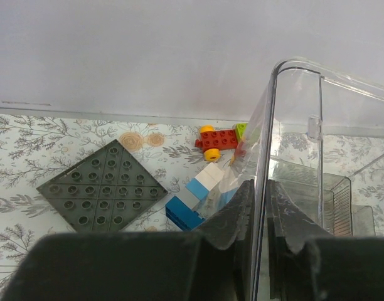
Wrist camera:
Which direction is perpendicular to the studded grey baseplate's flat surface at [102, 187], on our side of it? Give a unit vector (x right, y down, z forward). (0.06, -0.41, -0.91)
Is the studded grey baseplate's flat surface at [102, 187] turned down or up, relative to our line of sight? up
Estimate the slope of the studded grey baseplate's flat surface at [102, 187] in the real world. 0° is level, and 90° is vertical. 2°
